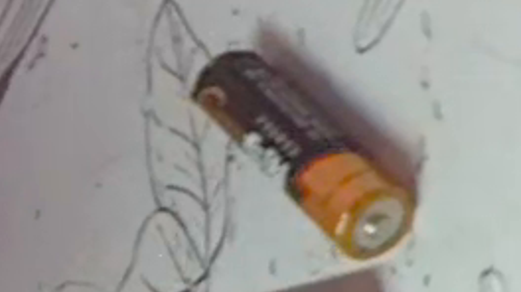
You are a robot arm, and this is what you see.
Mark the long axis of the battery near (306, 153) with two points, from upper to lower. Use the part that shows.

(213, 58) and (395, 245)

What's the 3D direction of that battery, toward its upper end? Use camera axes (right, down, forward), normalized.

x=-0.44, y=-0.51, z=0.74

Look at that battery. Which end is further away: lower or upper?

upper

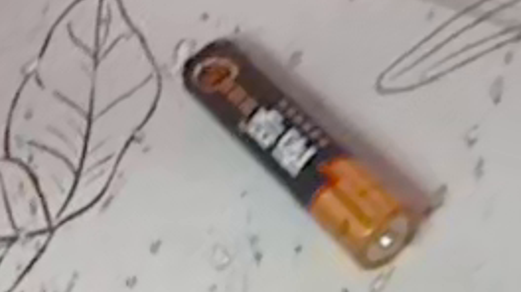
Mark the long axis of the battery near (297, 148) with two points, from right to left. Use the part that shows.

(403, 249) and (193, 49)

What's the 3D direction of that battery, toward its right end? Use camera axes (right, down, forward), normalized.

x=0.61, y=0.57, z=-0.55

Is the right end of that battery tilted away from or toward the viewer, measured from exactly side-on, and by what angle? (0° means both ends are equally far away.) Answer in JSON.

{"direction": "toward", "degrees": 33}

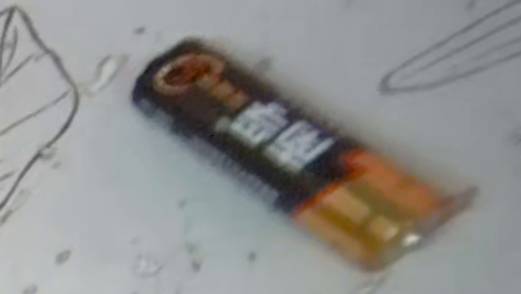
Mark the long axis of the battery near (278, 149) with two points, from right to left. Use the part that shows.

(415, 247) and (154, 59)

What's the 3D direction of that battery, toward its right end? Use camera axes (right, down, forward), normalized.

x=0.69, y=0.64, z=-0.35

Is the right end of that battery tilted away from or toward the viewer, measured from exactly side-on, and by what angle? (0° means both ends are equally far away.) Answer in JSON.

{"direction": "toward", "degrees": 20}

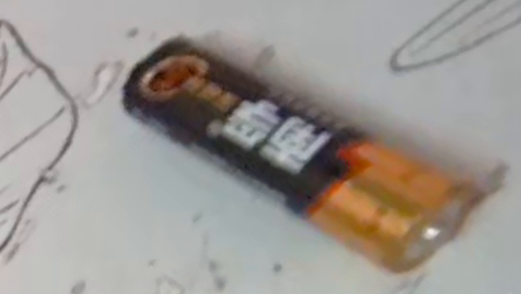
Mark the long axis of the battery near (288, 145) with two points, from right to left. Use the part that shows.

(452, 236) and (137, 63)

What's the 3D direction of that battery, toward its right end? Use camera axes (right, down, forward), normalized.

x=0.73, y=0.50, z=-0.46

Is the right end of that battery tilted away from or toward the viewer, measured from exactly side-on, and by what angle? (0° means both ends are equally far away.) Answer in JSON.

{"direction": "toward", "degrees": 27}

